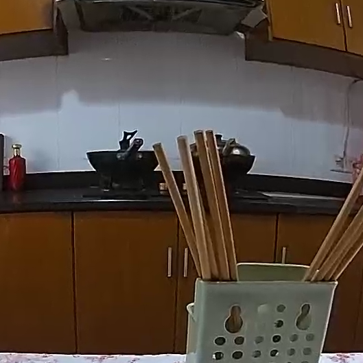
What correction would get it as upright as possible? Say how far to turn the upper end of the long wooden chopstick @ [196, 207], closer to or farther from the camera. Turn it farther from the camera by 27°.
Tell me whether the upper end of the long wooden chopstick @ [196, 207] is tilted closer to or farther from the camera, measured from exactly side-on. Closer to the camera.
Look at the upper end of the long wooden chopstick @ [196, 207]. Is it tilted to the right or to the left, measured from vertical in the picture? To the left.
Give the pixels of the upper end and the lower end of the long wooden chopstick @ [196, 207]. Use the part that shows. [182, 136] and [207, 279]
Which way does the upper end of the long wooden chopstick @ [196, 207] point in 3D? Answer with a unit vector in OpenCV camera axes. (-0.16, -0.88, -0.44)
